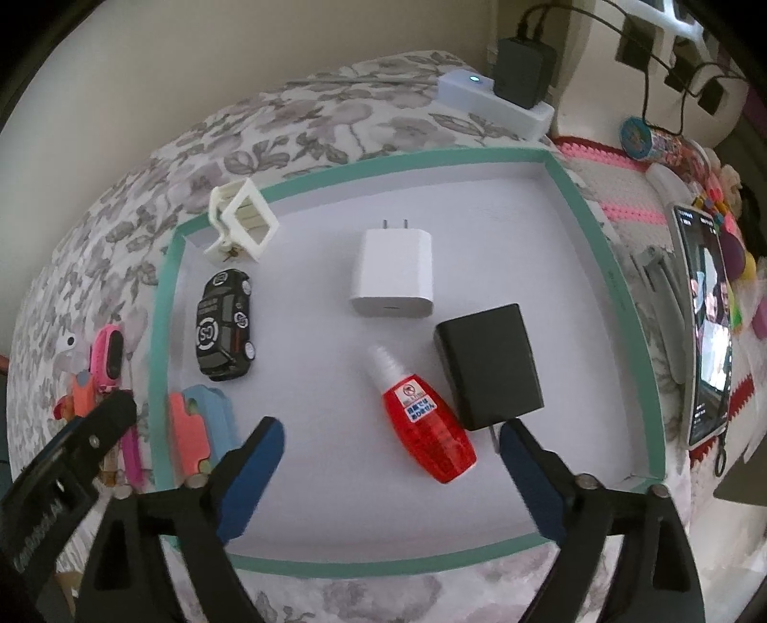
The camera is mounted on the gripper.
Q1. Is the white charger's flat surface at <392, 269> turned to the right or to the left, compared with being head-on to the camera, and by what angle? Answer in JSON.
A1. {"direction": "left", "degrees": 5}

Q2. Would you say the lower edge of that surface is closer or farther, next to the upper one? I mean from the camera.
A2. Closer.

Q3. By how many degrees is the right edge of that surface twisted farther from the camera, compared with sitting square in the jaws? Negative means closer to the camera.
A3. -5

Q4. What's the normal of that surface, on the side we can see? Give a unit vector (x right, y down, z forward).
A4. (-0.10, -0.37, -0.92)

